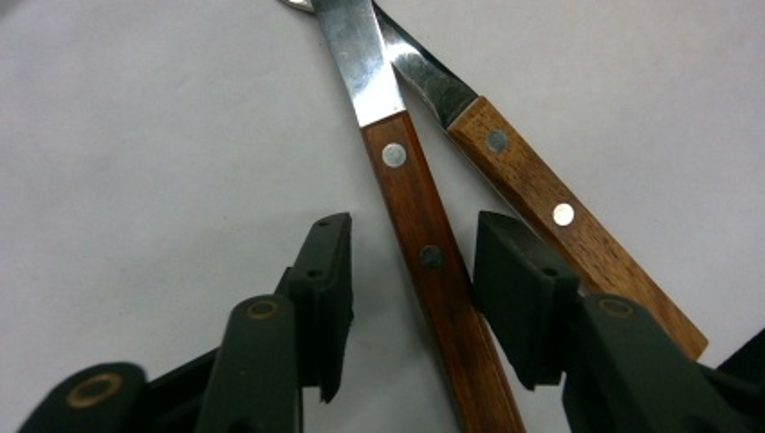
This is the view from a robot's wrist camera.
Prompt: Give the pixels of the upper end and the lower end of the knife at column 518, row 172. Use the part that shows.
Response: column 368, row 15 and column 695, row 358

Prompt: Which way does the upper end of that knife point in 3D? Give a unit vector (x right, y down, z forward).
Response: [-0.70, -0.71, -0.07]

